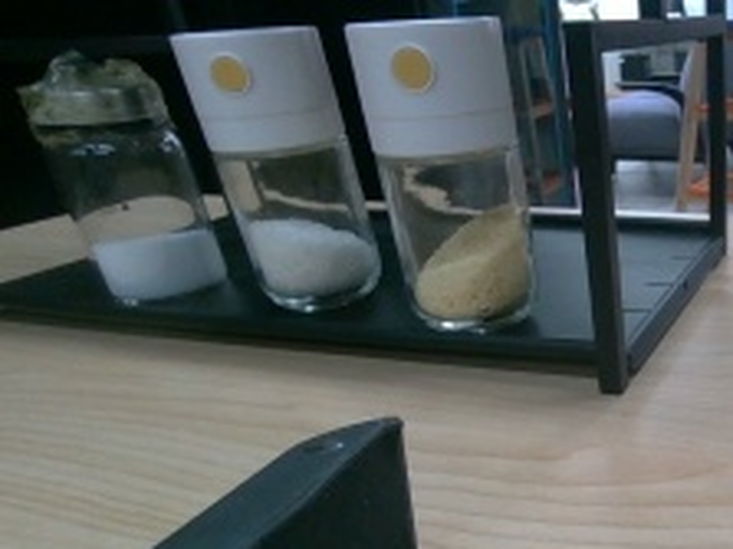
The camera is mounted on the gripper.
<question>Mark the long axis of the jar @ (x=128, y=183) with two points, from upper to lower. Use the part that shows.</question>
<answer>(x=78, y=54) and (x=171, y=297)</answer>
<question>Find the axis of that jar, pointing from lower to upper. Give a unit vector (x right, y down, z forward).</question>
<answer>[-0.17, -0.94, -0.28]</answer>
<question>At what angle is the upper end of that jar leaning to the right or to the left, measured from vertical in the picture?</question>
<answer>To the left by 21°</answer>
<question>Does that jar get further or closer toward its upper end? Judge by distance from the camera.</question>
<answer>Closer</answer>
